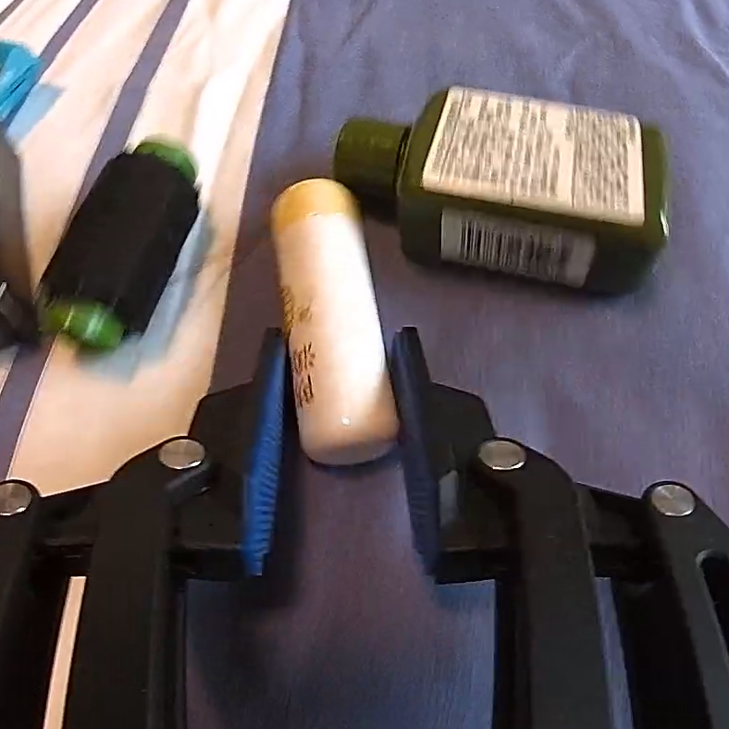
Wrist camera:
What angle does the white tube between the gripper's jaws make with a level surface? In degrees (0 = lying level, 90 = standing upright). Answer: 2 degrees
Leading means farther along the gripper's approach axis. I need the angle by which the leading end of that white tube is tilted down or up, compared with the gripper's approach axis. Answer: 34 degrees up
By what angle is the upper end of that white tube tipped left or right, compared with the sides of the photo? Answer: 9 degrees left
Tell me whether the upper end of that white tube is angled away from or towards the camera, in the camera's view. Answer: away
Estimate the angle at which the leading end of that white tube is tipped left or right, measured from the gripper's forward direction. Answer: 10 degrees left
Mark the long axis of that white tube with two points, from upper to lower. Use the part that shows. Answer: (308, 179) and (353, 466)
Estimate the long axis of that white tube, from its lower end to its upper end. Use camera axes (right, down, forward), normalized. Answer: x=-0.17, y=-0.89, z=0.43
